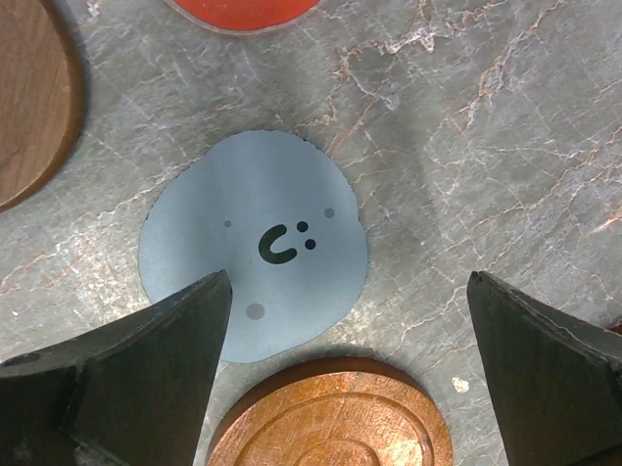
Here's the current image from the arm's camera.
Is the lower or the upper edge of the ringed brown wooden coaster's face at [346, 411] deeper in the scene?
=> lower
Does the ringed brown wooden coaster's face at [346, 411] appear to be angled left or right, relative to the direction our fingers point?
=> right
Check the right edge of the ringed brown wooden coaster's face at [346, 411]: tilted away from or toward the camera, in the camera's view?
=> away
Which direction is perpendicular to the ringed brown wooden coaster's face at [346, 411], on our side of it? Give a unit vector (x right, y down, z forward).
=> (0.10, 0.30, -0.95)
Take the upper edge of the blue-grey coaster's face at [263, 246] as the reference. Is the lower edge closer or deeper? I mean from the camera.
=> deeper
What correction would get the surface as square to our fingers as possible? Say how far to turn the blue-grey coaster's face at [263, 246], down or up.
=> turn it down by 36°
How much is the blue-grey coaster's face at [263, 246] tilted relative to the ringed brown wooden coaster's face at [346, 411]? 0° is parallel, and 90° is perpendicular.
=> 3°
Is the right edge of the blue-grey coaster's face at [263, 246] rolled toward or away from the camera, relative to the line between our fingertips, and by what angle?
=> away by 12°
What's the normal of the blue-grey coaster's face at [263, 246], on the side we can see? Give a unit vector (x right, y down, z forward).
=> (0.12, 0.26, -0.96)
